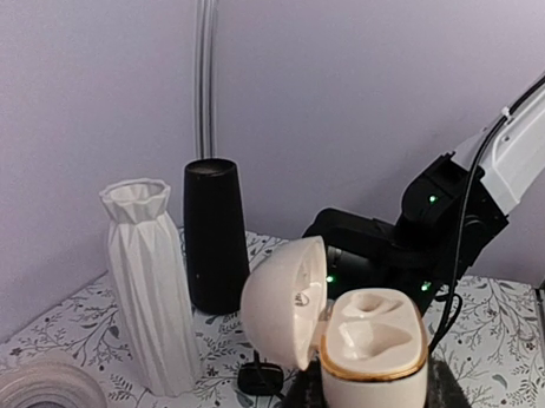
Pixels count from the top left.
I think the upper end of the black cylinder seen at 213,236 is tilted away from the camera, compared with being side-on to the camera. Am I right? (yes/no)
No.
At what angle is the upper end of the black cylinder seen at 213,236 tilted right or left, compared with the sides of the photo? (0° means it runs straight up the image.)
Left by 3 degrees.
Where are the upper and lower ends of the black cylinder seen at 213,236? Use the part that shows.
211,158 and 219,314
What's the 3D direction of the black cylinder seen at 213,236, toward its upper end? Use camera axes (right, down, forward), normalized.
(0.02, -0.94, -0.33)
